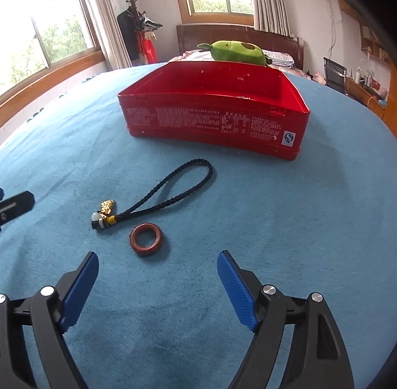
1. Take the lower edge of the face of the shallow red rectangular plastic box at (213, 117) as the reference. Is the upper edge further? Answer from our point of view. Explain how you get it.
Normal (right, down, forward): [-0.27, 0.74, -0.62]
Result: Nope
